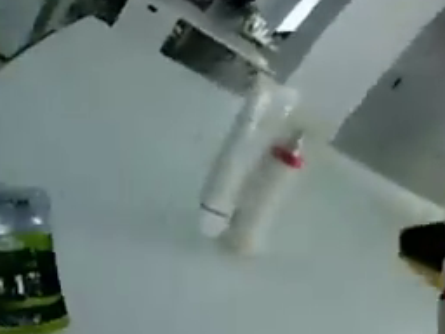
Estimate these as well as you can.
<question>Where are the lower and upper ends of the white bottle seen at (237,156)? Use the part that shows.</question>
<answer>(203,234) and (280,82)</answer>
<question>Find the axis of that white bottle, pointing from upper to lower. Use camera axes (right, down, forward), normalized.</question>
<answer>(-0.42, 0.85, 0.32)</answer>
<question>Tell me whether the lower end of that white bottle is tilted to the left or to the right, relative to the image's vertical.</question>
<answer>Left.</answer>
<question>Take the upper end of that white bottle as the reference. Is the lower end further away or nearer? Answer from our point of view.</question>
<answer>Further away.</answer>
